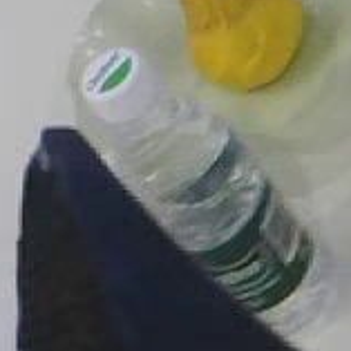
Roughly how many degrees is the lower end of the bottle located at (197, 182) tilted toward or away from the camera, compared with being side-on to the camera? 36 deg away from the camera
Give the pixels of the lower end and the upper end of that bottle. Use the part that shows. (318, 312) and (89, 63)
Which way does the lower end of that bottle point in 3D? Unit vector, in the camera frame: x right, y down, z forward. (0.56, 0.61, 0.57)
